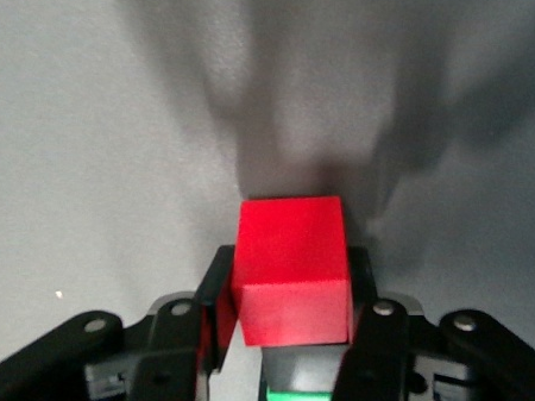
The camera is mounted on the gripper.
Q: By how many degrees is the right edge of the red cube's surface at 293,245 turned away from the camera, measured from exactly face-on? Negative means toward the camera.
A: -5
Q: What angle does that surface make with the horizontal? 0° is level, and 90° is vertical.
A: 87 deg
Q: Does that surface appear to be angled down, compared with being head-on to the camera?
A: no
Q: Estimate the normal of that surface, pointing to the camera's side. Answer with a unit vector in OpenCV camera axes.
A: (-0.10, -0.69, -0.72)
